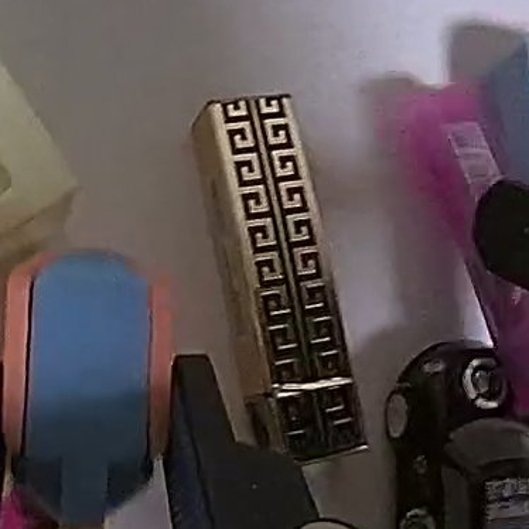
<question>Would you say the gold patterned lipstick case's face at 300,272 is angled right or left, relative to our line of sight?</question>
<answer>right</answer>
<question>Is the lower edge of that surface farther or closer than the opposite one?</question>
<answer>closer</answer>
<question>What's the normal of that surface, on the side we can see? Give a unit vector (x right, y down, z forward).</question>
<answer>(0.31, -0.23, -0.92)</answer>
